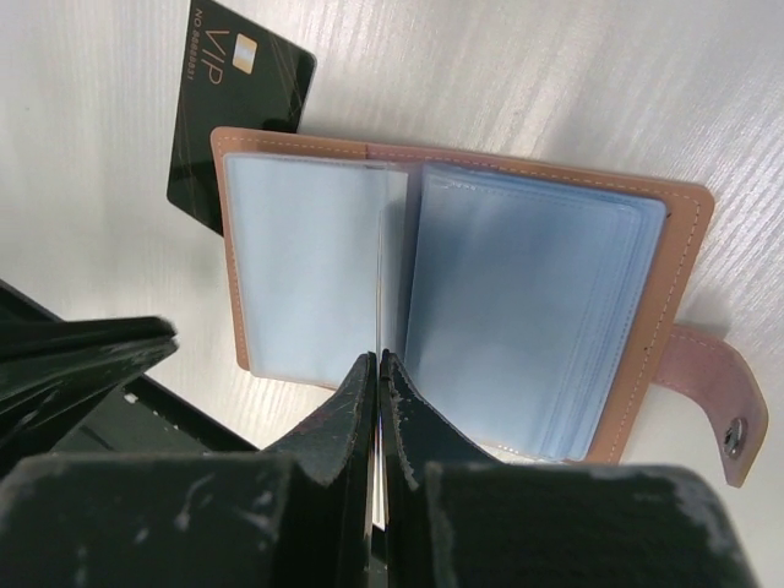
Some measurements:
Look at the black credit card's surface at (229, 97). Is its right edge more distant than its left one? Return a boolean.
false

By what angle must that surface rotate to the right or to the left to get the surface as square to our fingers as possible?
turn it 27 degrees right

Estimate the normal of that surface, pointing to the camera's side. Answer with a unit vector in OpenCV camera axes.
[-0.41, 0.40, -0.82]

